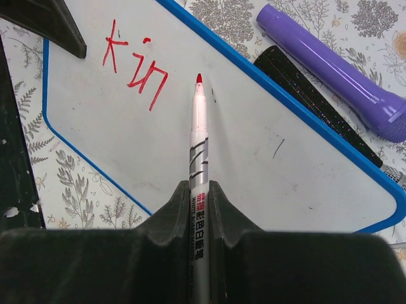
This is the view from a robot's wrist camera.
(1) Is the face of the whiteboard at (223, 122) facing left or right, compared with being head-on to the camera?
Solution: Left
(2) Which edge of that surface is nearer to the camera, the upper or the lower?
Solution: Upper
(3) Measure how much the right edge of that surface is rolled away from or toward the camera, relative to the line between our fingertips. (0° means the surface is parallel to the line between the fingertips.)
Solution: 27° toward
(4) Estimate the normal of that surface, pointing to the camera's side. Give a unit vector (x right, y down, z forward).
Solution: x=-0.46, y=0.51, z=-0.73
